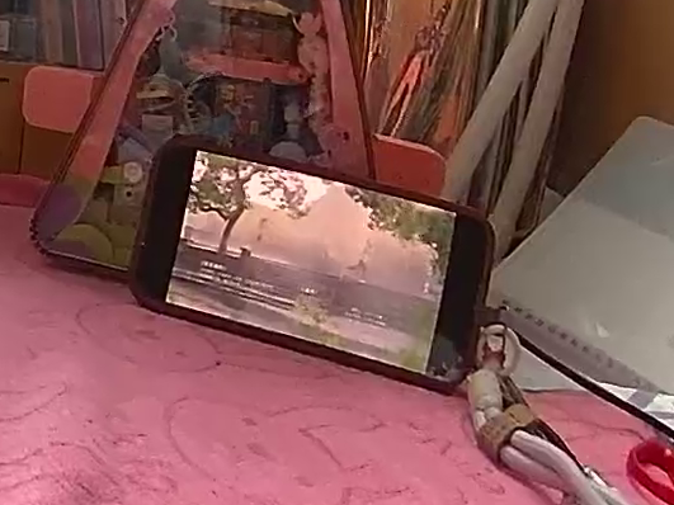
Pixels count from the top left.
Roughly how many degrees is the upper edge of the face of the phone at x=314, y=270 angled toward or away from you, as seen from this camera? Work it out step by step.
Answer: Normal (right, down, forward): x=0.02, y=-0.16, z=-0.99
Result: 8° away.
